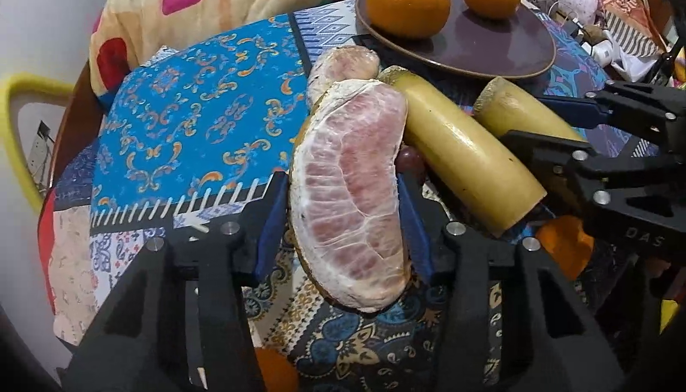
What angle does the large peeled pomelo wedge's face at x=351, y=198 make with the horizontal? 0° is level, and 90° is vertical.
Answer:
12°
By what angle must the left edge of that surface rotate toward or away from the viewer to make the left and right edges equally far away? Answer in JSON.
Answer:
{"turn": "away", "degrees": 5}
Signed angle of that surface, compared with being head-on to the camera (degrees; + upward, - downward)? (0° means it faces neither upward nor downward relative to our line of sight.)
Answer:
9
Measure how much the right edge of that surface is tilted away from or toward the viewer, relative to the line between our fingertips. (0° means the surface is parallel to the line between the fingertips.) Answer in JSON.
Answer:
{"direction": "away", "degrees": 2}
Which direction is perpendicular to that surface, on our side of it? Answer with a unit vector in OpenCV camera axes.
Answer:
x=0.05, y=-0.17, z=-0.98
